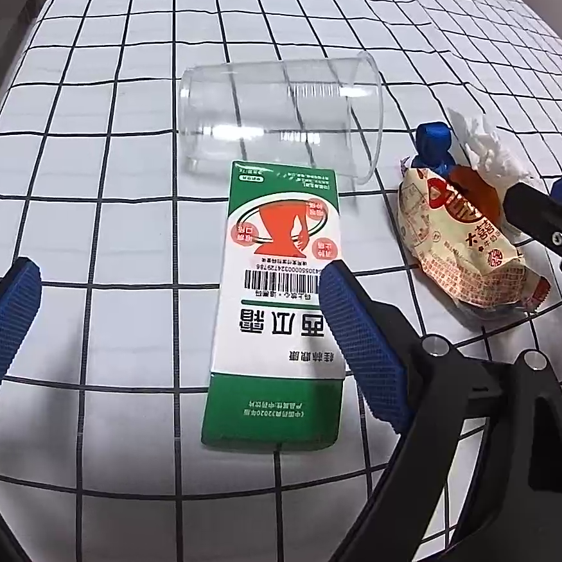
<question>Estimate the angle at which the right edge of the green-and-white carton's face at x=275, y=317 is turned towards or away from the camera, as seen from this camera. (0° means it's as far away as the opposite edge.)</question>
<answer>13 degrees away from the camera</answer>
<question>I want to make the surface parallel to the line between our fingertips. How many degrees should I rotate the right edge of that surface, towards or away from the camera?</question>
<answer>turn it 1 degree away from the camera</answer>
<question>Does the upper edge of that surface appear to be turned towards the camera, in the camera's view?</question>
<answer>no</answer>
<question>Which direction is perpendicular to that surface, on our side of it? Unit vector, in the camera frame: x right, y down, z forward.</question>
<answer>[0.22, -0.36, -0.91]</answer>
